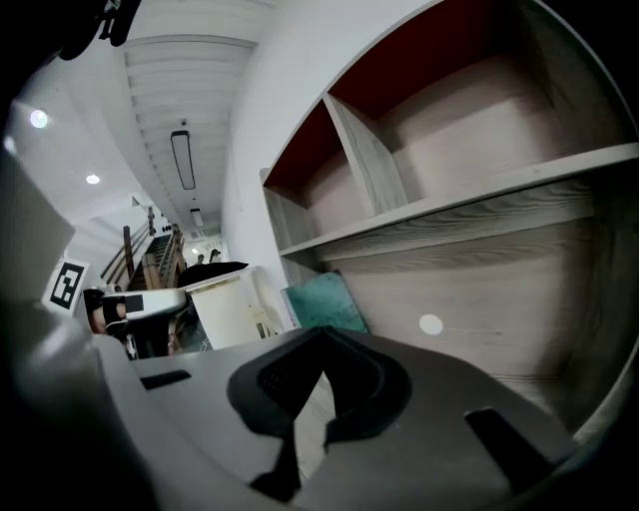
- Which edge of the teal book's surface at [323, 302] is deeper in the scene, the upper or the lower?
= upper
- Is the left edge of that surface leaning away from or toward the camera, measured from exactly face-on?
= toward
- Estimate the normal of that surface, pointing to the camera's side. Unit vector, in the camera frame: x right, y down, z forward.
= (0.43, -0.40, -0.81)
